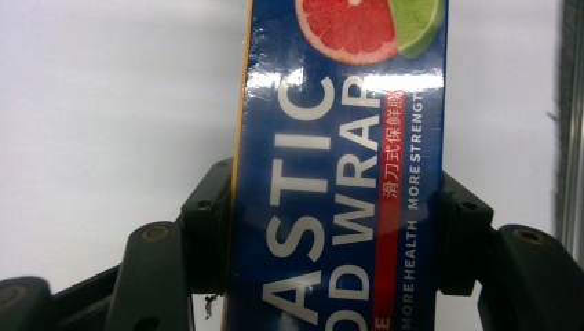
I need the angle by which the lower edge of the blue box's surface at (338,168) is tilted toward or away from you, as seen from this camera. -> Toward me by 3°.
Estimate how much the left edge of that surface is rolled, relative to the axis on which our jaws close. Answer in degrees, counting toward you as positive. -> -4
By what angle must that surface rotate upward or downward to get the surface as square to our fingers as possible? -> Turn it downward by 22°.
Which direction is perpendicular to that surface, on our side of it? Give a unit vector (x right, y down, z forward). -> [-0.06, -0.07, -1.00]
